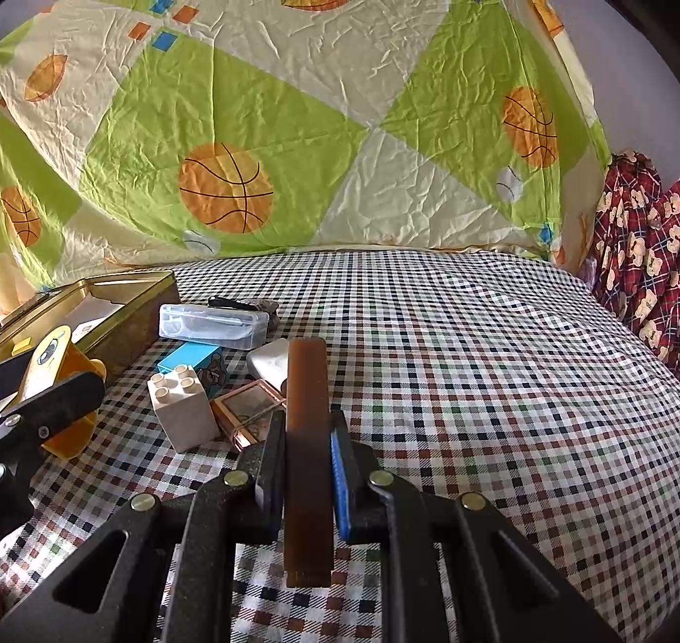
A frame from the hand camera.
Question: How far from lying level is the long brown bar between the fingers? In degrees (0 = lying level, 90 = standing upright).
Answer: 24°.

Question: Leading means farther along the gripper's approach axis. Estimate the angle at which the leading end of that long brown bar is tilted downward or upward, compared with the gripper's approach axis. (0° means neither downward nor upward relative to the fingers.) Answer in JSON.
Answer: {"direction": "up", "degrees": 41}

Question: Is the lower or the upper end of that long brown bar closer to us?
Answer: Lower.

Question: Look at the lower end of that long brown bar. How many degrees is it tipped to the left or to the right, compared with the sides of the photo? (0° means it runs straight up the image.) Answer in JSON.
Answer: {"direction": "right", "degrees": 1}

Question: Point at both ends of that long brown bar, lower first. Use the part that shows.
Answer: 309,586 and 305,338

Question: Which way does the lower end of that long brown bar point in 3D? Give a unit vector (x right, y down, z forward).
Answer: (0.08, 0.79, -0.61)

